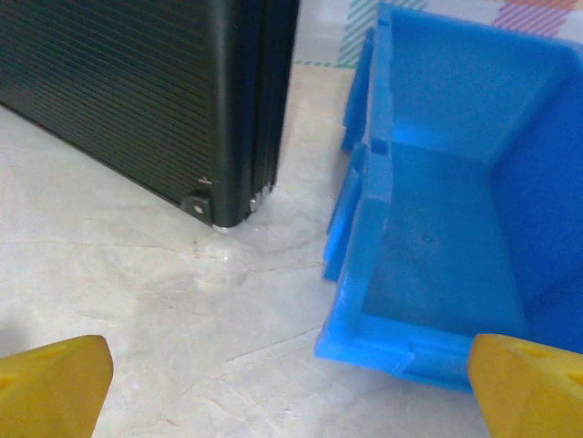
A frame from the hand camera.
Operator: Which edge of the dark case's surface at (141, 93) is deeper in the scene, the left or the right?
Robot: Left.
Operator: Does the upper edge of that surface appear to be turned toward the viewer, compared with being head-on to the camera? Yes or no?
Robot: Yes.
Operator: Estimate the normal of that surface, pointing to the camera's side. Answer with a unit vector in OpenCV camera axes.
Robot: (-0.48, 0.64, -0.59)
